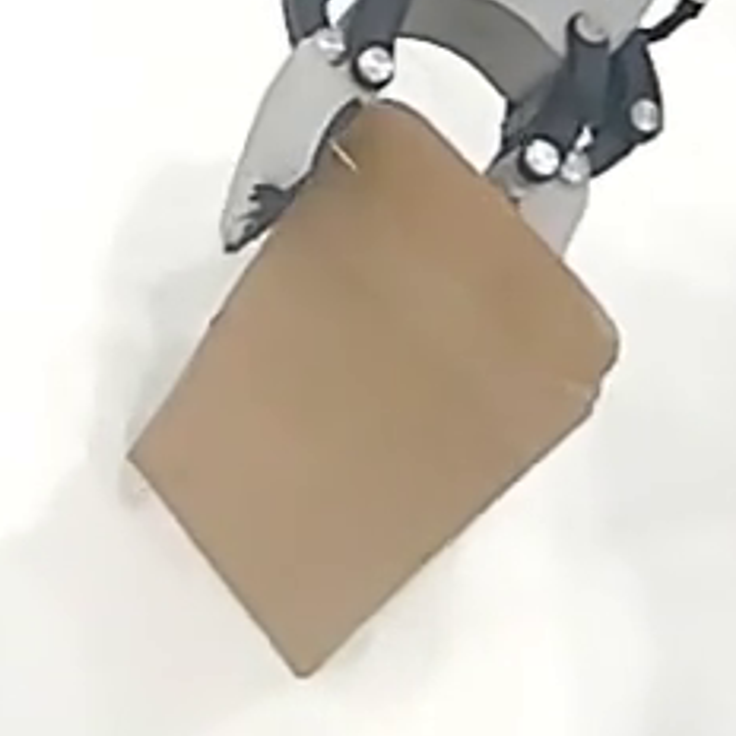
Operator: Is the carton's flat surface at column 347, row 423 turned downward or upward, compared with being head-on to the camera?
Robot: Down.
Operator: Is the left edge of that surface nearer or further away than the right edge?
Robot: Further away.
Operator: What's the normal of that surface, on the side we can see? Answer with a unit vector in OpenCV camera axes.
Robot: (-0.57, 0.47, -0.67)
